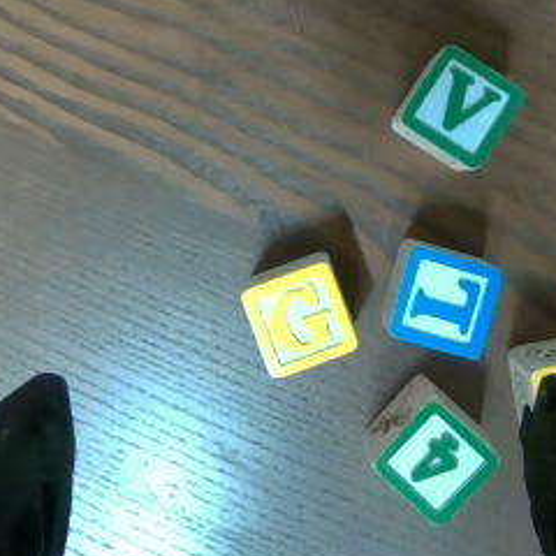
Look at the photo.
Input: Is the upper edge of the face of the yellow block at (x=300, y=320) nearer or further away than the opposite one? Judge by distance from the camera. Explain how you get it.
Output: Normal (right, down, forward): [-0.04, 0.15, -0.99]
Result: nearer
